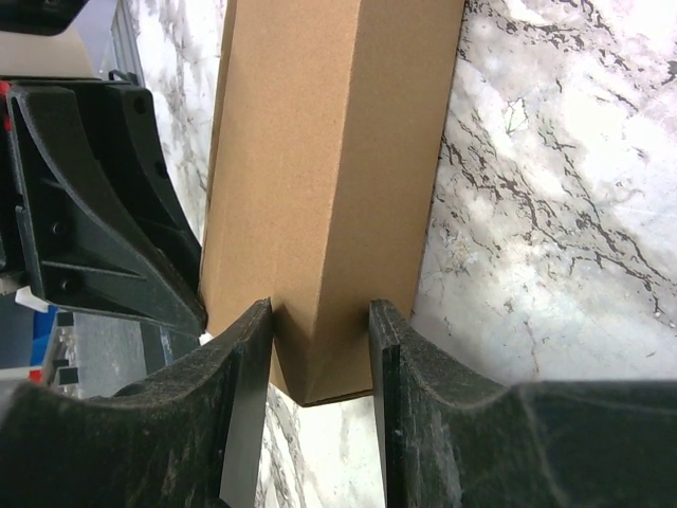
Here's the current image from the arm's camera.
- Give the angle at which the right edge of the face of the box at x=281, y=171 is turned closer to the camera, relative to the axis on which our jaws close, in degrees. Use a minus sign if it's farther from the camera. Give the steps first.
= Normal (right, down, forward): (-0.77, -0.02, -0.64)
Line between the fingertips: (1.00, -0.01, 0.01)
Result: 51
